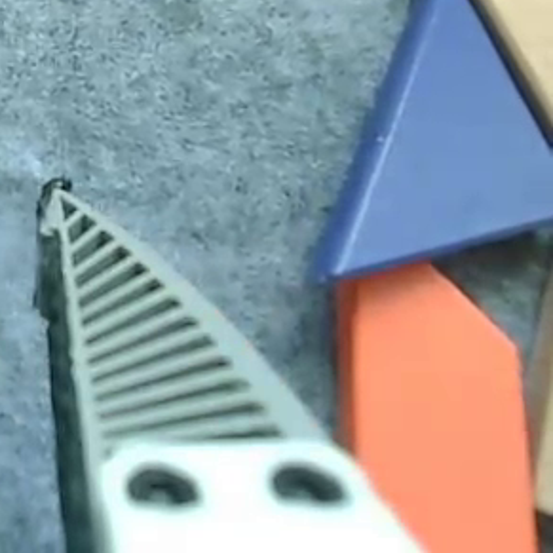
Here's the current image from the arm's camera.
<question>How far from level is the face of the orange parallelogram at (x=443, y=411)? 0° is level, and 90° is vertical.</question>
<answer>7°</answer>
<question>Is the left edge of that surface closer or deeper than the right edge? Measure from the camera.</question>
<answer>Closer</answer>
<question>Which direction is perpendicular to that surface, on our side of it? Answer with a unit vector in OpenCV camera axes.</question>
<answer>[0.23, -0.23, -0.95]</answer>
